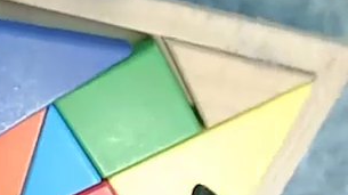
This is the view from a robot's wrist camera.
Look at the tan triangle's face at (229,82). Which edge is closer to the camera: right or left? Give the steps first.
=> Normal (right, down, forward): [0.28, 0.42, -0.86]
Result: left
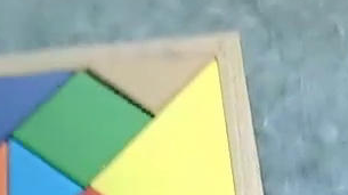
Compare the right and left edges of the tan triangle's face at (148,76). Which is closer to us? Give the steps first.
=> Normal (right, down, forward): [-0.17, -0.58, -0.80]
Result: right
